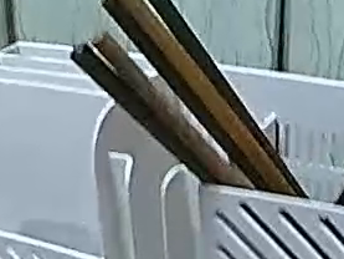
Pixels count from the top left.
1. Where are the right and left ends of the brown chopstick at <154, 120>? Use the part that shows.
<237, 191> and <72, 48>
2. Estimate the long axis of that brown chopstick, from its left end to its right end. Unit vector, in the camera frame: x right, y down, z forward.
x=0.67, y=0.58, z=0.47
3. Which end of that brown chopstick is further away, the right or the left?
right
